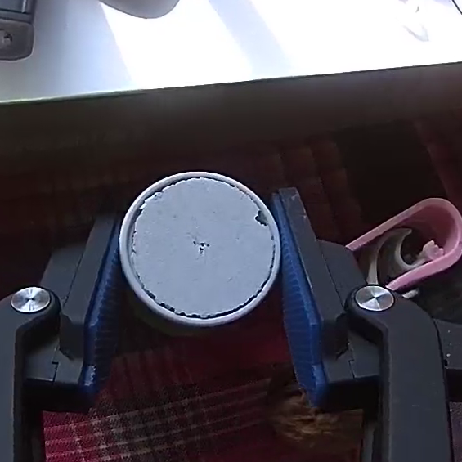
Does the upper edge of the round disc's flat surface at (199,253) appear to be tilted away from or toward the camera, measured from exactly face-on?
Away.
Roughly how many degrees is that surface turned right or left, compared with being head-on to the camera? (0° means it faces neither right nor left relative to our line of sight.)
5° right.
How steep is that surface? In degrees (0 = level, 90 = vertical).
7°.
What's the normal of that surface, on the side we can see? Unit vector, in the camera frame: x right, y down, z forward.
[0.14, -0.30, -0.94]
